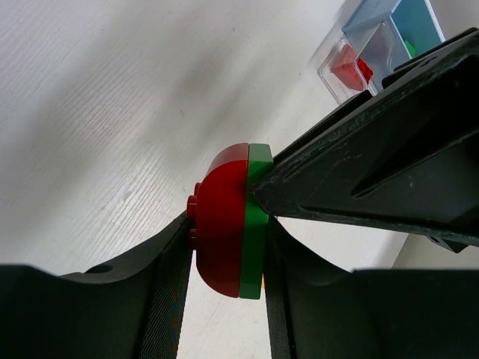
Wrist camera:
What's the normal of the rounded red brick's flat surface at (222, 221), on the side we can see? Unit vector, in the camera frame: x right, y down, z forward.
x=-0.08, y=0.29, z=-0.95
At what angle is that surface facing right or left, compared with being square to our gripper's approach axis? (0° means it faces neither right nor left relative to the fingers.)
left by 5 degrees
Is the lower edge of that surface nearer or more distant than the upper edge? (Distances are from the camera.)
more distant
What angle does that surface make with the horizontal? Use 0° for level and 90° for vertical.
36 degrees
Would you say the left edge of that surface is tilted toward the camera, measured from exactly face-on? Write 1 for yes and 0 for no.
0
